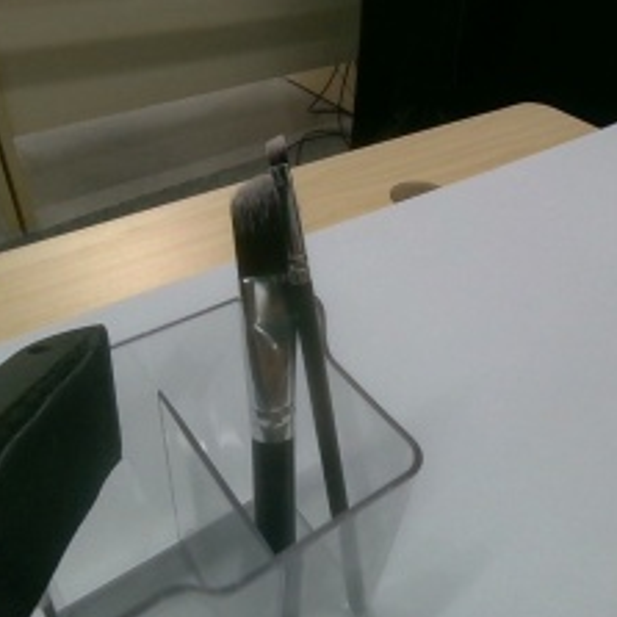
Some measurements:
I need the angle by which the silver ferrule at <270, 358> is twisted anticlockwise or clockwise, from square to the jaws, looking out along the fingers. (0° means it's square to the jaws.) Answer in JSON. {"direction": "anticlockwise", "degrees": 2}
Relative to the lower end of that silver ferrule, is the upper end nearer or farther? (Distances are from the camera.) nearer
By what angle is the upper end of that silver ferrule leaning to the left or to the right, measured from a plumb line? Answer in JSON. {"direction": "left", "degrees": 6}
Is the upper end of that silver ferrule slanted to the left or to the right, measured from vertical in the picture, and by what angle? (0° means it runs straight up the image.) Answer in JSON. {"direction": "left", "degrees": 3}
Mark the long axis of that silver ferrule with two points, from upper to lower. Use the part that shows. <266, 276> and <275, 441>
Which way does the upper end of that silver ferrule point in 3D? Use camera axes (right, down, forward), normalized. (-0.04, -0.98, -0.18)
